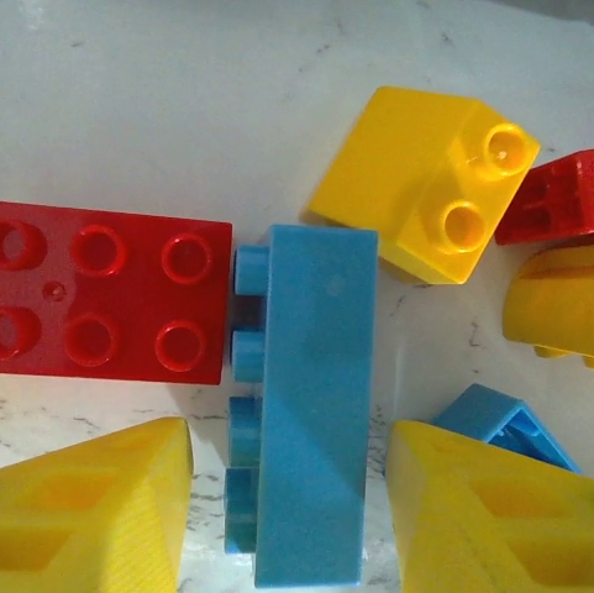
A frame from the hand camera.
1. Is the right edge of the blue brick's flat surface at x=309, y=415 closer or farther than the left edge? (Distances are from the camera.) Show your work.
Normal (right, down, forward): (0.15, 0.05, -0.99)
Result: farther
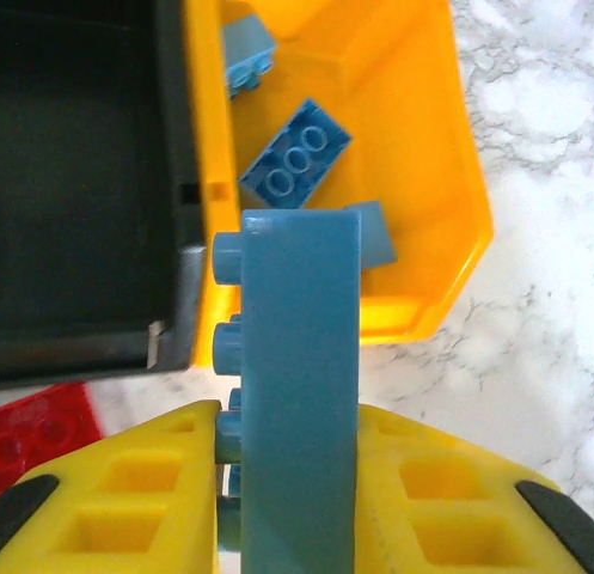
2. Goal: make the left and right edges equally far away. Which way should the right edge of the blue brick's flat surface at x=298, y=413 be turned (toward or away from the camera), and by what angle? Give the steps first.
Normal (right, down, forward): (-0.02, 0.05, -1.00)
Result: turn it 1 degree away from the camera
